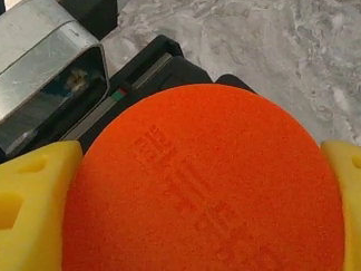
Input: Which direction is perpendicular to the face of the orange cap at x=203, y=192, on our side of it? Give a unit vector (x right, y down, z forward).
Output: (-0.05, -0.27, -0.96)
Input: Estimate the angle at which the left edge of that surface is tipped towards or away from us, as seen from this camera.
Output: 0°
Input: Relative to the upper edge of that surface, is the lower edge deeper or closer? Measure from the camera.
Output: closer
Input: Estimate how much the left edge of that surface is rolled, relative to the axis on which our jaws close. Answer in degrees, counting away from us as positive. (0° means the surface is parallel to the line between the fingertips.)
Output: 1
